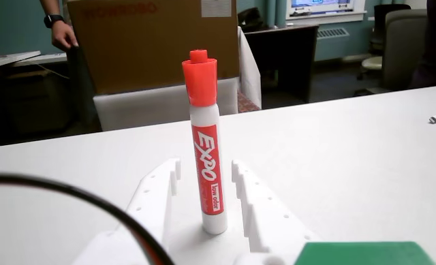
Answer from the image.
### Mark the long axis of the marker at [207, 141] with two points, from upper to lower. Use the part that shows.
[197, 50] and [217, 234]

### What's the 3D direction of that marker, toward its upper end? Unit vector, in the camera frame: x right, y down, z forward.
(-0.07, -0.87, -0.49)

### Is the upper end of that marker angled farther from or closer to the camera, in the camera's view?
Closer.

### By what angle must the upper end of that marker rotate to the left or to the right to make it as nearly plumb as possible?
Turn it left by 1°.

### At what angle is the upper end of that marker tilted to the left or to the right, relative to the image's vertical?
Left by 6°.

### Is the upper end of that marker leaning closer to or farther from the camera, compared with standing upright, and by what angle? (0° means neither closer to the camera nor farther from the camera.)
Closer by 1°.

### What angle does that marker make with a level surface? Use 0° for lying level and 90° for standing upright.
89°.

